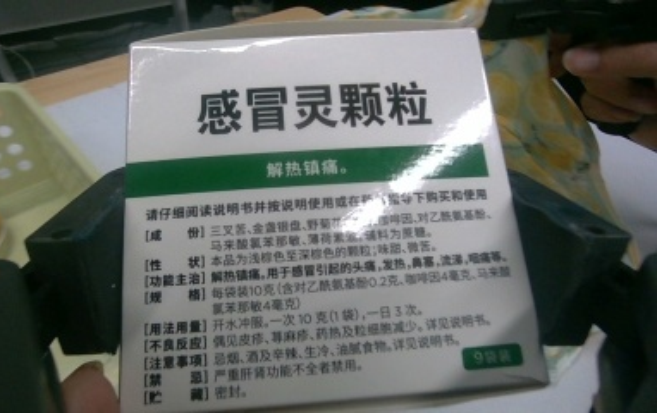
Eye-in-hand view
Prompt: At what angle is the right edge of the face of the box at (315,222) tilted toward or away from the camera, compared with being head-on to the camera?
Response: Away by 5°

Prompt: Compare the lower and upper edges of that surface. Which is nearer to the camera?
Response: Lower

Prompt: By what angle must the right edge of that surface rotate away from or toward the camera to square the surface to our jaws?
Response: Turn it toward the camera by 2°

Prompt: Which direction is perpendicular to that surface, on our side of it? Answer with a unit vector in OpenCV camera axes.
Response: [0.12, -0.25, -0.96]

